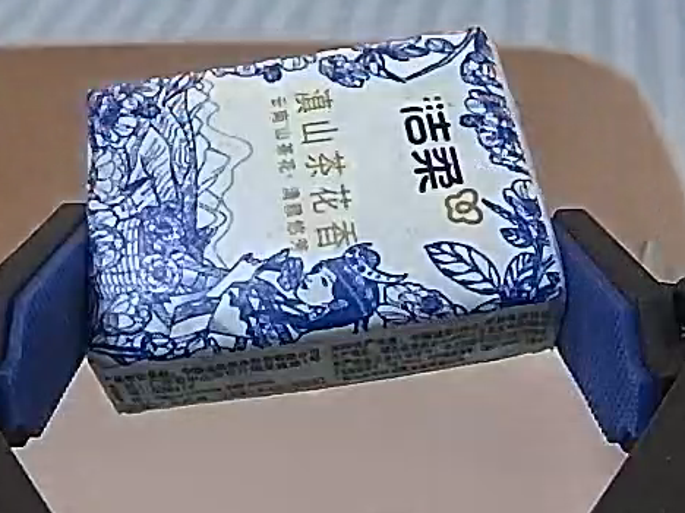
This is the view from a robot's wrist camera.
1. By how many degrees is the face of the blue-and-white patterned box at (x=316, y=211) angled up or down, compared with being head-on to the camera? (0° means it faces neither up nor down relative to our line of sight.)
Up by 28 degrees.
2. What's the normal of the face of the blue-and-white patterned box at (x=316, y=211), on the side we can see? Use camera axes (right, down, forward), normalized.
x=-0.05, y=-0.43, z=-0.90
